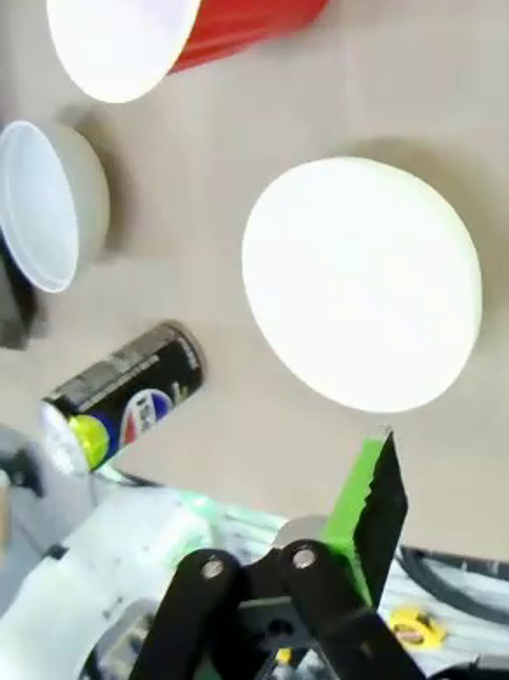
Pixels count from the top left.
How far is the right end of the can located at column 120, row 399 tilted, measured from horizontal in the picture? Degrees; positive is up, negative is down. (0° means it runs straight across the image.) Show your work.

Ends: right column 196, row 346; left column 47, row 454
Result: 36

